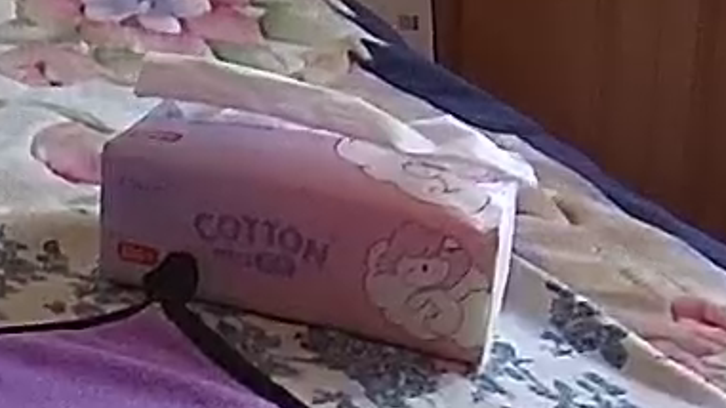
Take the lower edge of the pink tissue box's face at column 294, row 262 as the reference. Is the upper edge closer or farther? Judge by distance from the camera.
Closer.

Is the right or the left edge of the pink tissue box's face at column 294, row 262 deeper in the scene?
The left edge.

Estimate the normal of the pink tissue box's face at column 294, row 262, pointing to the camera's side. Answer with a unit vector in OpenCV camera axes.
x=-0.19, y=0.26, z=-0.95

